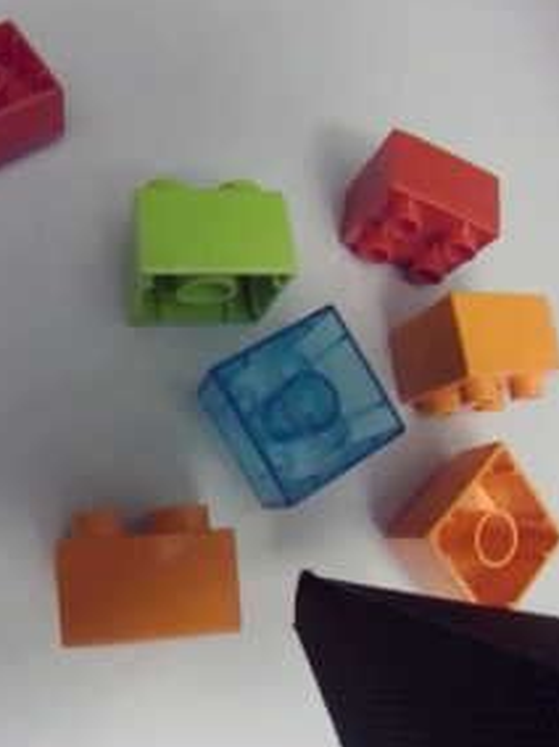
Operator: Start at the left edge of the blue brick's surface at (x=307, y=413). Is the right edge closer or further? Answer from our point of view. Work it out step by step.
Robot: Normal (right, down, forward): x=0.24, y=-0.24, z=-0.94
Result: further
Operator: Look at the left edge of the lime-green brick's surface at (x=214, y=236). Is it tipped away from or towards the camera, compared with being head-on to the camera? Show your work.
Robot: Normal (right, down, forward): x=0.30, y=-0.23, z=-0.93
Result: towards
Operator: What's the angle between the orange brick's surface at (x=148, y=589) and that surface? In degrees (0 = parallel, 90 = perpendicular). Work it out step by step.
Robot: Normal (right, down, forward): x=0.27, y=-0.25, z=-0.93
Other normal: x=0.30, y=-0.23, z=-0.93
Result: 2°
